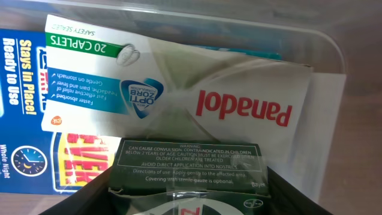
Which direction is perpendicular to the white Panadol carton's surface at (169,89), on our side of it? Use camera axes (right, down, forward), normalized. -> x=0.04, y=0.17, z=-0.98
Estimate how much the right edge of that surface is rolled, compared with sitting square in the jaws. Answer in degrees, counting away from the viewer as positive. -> 2
